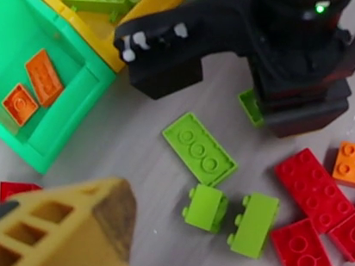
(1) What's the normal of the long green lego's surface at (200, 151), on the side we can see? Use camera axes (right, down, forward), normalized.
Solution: (-0.23, -0.36, -0.90)
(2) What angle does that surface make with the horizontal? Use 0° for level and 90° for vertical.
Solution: 1 degree
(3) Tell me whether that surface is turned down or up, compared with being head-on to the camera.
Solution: up
